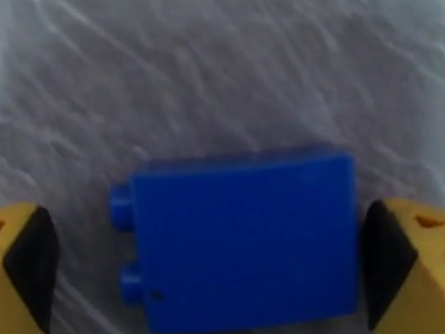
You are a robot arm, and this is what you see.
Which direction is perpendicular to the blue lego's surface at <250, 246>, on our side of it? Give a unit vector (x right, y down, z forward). (0.01, 0.17, -0.98)
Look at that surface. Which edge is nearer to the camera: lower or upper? the upper edge
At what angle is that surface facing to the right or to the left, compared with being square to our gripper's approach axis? to the left by 2 degrees
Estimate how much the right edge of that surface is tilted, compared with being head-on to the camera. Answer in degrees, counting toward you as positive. -4
